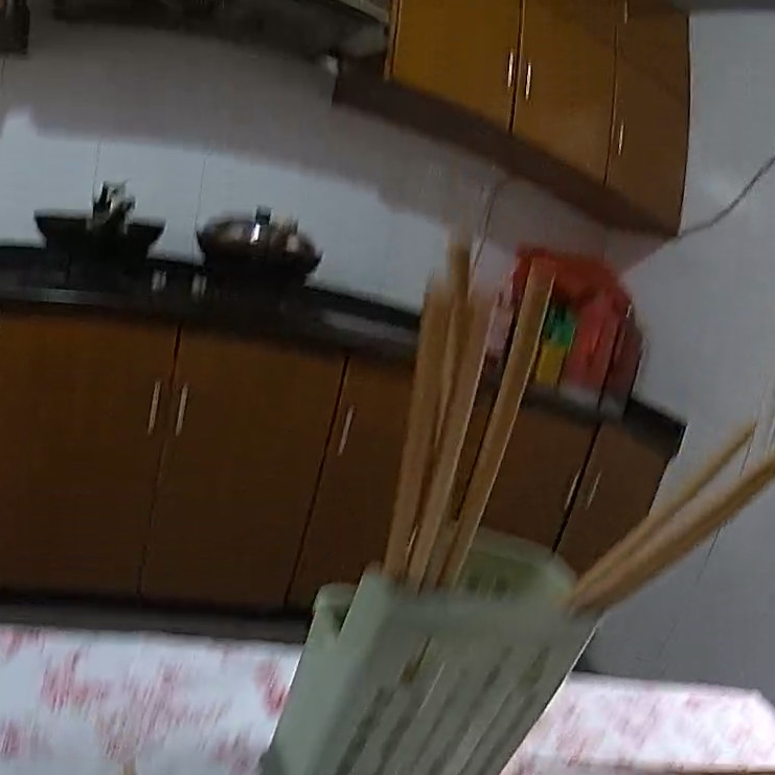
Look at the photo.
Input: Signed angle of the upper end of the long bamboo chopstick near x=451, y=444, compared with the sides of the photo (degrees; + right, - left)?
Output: 13
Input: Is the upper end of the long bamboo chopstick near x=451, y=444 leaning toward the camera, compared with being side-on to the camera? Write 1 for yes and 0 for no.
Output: 1
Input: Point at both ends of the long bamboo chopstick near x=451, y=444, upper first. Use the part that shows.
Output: x=480, y=300 and x=412, y=587
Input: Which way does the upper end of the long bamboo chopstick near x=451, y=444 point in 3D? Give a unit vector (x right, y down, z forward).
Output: x=0.12, y=-0.81, z=-0.57
